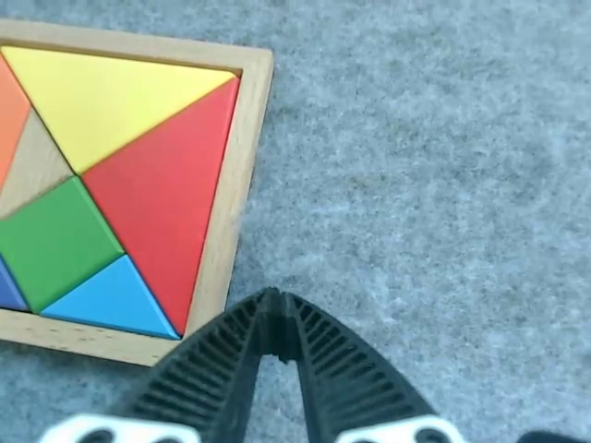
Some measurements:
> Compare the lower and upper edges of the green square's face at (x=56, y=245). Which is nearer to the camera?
Lower.
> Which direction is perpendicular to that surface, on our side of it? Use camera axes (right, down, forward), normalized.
(-0.05, -0.24, -0.97)
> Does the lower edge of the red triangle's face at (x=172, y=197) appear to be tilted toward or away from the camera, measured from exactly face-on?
Toward.
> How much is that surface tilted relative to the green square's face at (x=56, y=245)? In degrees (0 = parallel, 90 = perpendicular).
1°.
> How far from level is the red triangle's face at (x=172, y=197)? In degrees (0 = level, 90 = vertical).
1°.
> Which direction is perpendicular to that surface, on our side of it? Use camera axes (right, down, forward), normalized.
(-0.03, -0.24, -0.97)
